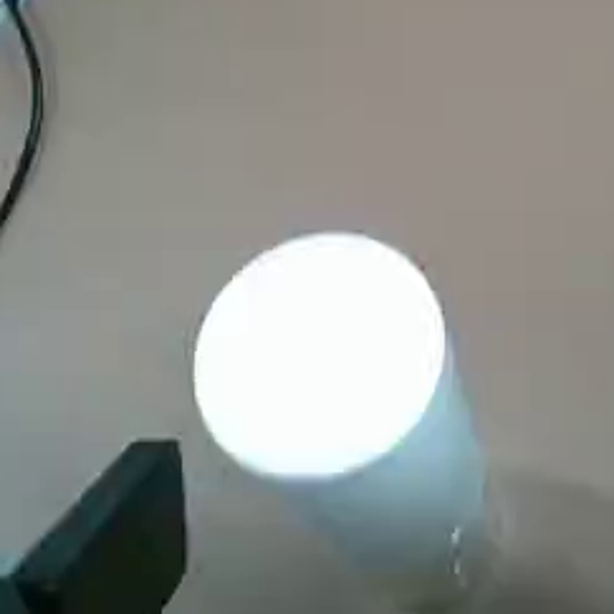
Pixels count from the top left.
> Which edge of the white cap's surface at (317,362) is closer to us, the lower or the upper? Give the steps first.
Normal (right, down, forward): (-0.24, -0.41, -0.88)
Result: the lower edge
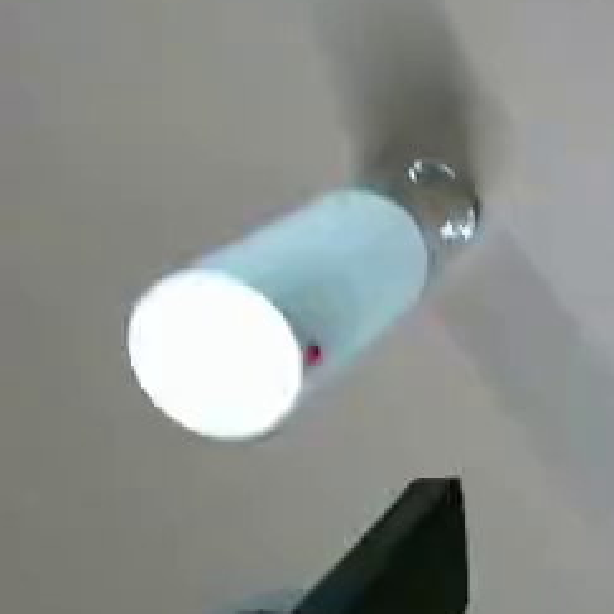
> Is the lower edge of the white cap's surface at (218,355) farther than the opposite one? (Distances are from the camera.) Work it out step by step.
Normal (right, down, forward): (-0.43, 0.31, -0.85)
Result: yep
